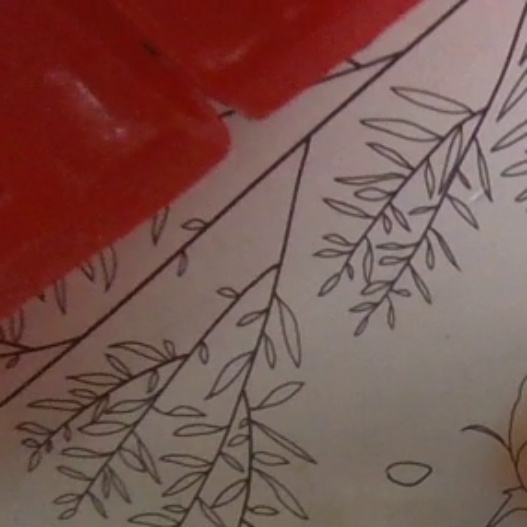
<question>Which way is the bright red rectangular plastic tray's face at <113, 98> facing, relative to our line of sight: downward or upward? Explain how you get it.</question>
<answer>Normal (right, down, forward): (0.19, 0.67, -0.72)
Result: down</answer>
